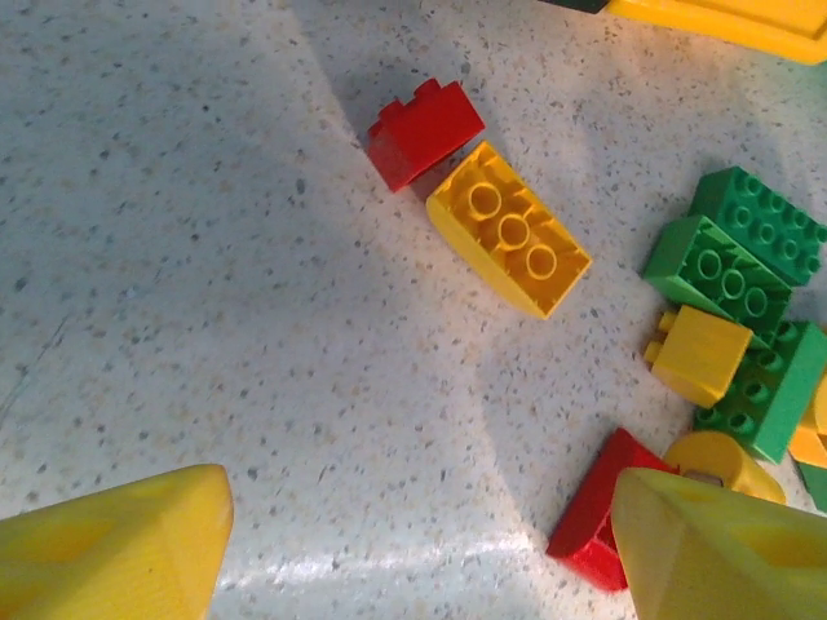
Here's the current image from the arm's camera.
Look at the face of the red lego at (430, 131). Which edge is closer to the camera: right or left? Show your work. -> Normal (right, down, forward): x=0.24, y=-0.02, z=-0.97
Result: Left.
